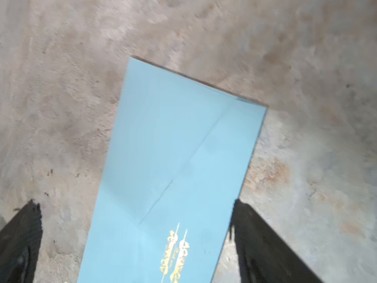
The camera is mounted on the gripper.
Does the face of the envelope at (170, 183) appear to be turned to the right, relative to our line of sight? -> No.
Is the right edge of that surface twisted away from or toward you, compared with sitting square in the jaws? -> Toward.
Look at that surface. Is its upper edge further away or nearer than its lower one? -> Nearer.
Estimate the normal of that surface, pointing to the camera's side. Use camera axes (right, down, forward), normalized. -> (-0.51, 0.13, -0.85)
